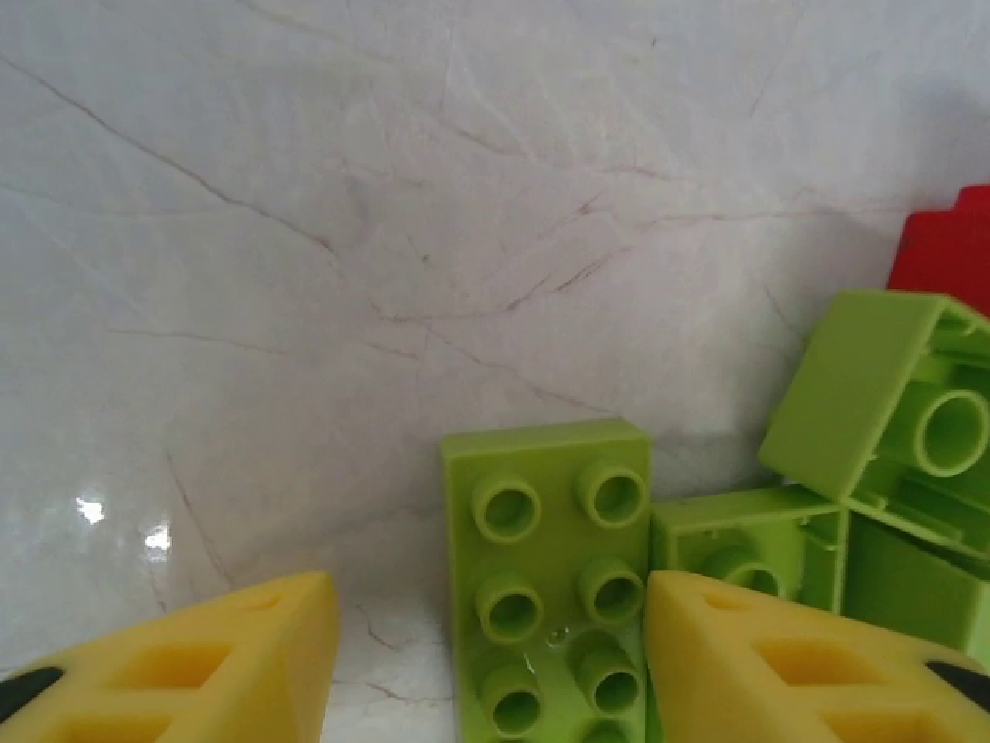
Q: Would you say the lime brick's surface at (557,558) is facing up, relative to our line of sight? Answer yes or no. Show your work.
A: Normal (right, down, forward): x=0.21, y=0.18, z=-0.96
Result: no
